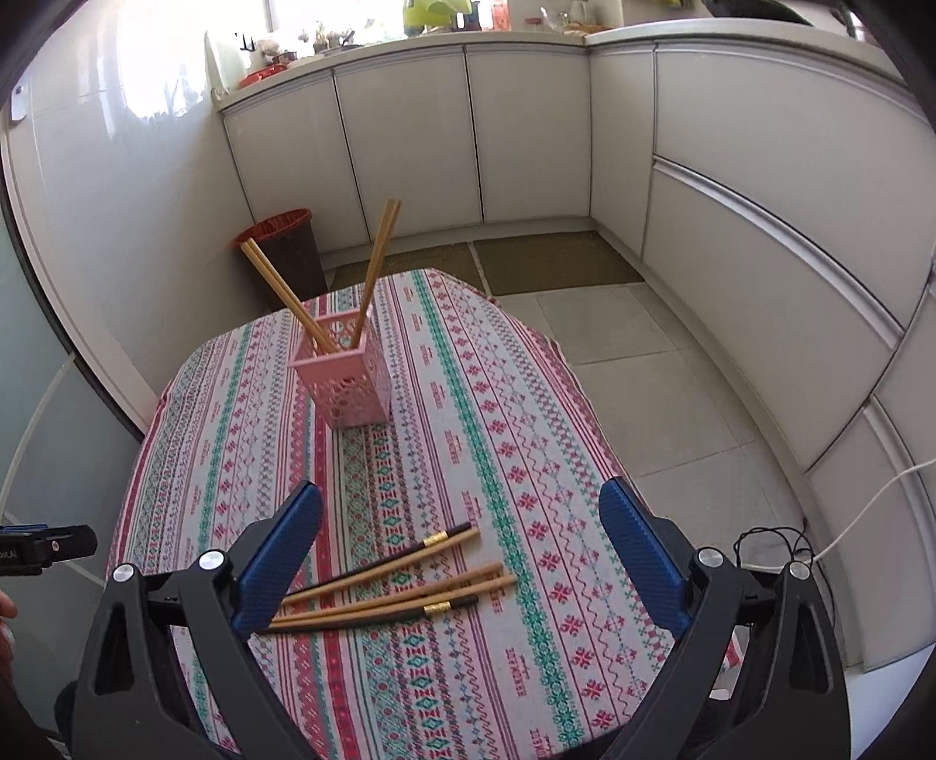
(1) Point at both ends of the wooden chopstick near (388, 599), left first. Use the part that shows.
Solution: (272, 621) and (502, 564)
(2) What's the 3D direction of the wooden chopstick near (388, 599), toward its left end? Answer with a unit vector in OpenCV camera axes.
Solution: [-0.94, 0.30, -0.16]
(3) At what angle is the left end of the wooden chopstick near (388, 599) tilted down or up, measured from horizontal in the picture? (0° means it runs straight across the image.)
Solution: down by 14°
